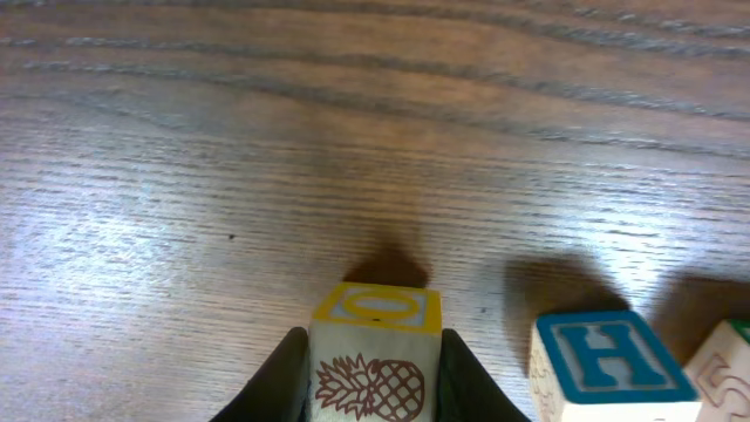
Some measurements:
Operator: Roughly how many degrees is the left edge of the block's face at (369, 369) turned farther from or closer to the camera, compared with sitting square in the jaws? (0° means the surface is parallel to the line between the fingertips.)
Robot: 7° farther from the camera.
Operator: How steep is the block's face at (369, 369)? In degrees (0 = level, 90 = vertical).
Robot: 32°.
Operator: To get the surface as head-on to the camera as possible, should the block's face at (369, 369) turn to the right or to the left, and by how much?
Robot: Turn it 8° to the right.
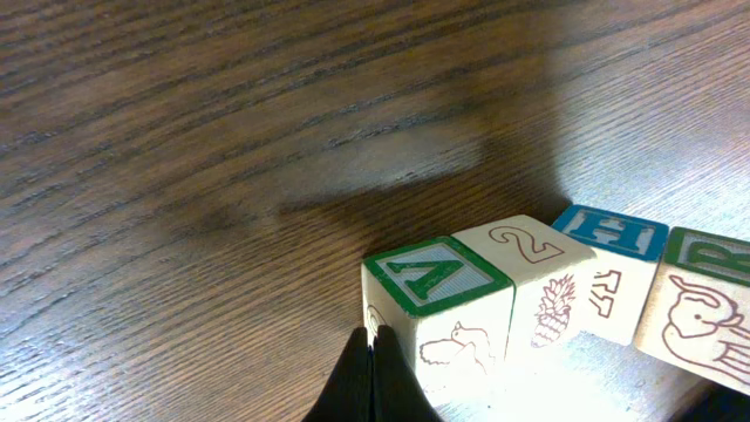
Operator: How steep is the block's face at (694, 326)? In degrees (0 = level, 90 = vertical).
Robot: 65°.
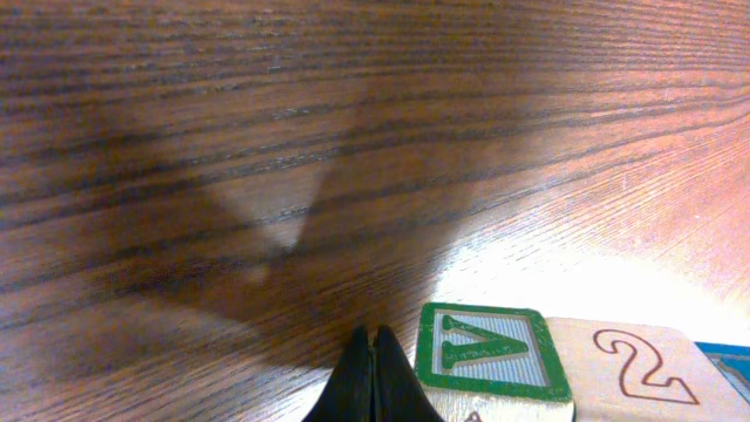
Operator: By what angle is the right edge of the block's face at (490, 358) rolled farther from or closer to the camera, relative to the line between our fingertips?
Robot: 2° closer to the camera.
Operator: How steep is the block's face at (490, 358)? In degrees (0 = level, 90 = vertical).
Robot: 88°.
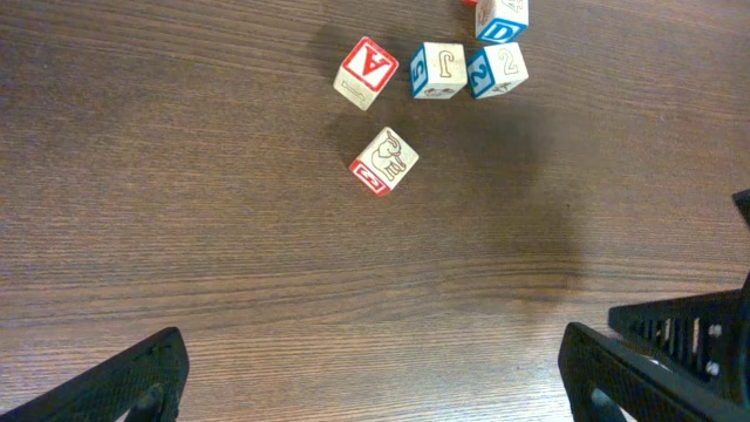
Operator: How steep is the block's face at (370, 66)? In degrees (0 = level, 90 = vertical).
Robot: 3°.
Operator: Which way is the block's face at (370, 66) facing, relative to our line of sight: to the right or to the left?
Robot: To the right.
